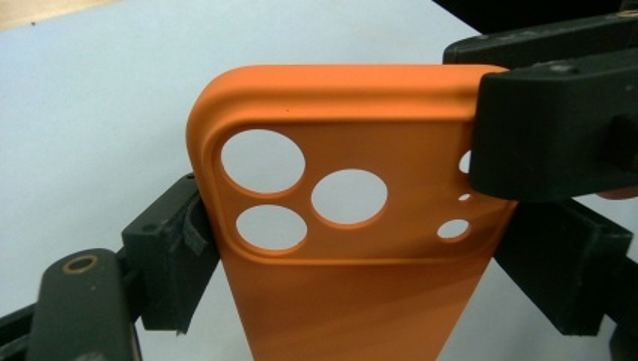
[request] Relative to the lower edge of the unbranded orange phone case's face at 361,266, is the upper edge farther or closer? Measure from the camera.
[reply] closer
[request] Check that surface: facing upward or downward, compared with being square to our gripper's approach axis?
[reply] downward
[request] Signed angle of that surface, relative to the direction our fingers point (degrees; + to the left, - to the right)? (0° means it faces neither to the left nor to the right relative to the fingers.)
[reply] 1
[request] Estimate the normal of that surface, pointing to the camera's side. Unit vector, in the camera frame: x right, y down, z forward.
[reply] [-0.01, 0.60, -0.80]
